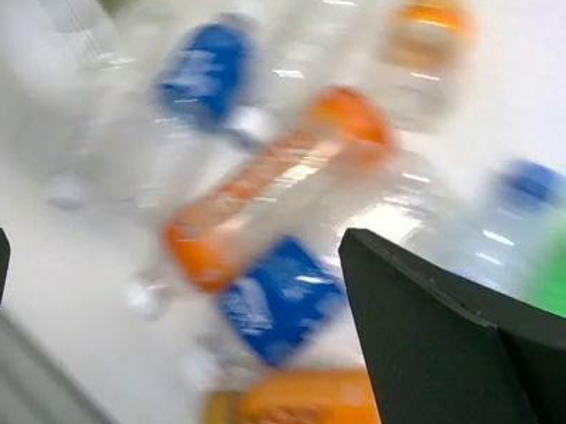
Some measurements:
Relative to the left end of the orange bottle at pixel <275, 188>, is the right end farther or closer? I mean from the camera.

Farther

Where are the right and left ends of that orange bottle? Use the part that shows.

<373, 103> and <180, 269>

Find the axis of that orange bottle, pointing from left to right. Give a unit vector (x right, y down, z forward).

[0.74, -0.65, 0.14]

